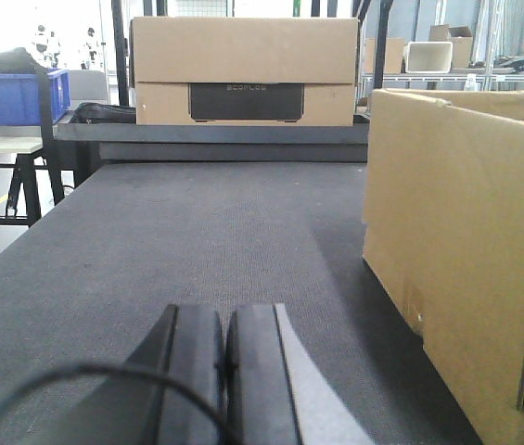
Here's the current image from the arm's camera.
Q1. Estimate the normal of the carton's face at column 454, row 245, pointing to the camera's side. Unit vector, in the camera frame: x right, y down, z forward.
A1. (-1.00, 0.04, -0.05)

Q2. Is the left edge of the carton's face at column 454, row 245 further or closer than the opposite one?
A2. further

